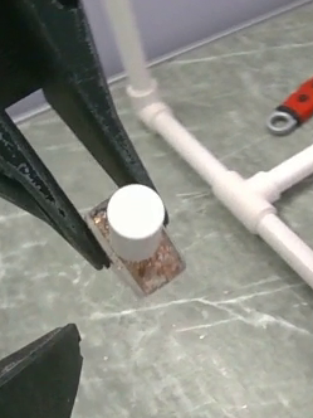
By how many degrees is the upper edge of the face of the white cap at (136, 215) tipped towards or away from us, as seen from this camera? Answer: 9 degrees away
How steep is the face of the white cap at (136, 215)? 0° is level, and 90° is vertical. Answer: 31 degrees
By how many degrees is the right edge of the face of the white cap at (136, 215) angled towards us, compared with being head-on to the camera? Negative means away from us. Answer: 5
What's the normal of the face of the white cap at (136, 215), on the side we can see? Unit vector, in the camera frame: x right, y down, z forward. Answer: x=-0.05, y=-0.16, z=-0.99
